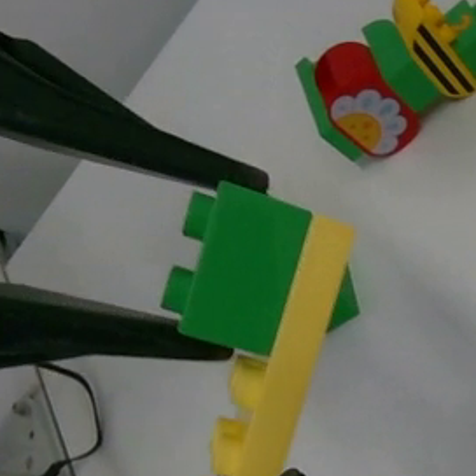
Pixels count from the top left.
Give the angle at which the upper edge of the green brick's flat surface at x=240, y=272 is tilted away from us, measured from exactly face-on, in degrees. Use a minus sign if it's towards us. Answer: -3
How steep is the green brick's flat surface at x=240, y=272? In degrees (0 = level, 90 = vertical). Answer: 56°
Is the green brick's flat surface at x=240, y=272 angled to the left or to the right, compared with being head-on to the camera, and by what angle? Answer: 3° right
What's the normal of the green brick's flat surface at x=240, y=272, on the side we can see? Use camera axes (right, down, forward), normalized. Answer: x=0.04, y=0.01, z=-1.00
